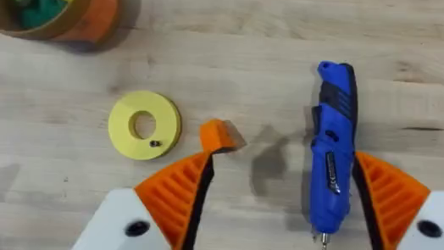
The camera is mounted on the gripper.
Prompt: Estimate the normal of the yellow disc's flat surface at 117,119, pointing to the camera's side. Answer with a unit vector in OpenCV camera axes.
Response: [-0.21, -0.05, -0.98]

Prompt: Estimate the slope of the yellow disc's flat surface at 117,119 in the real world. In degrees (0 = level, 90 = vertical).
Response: 1 deg

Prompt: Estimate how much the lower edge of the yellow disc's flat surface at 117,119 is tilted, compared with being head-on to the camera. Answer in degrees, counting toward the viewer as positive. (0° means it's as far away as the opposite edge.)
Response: 4

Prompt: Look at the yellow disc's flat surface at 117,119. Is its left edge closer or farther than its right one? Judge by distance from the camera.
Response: farther

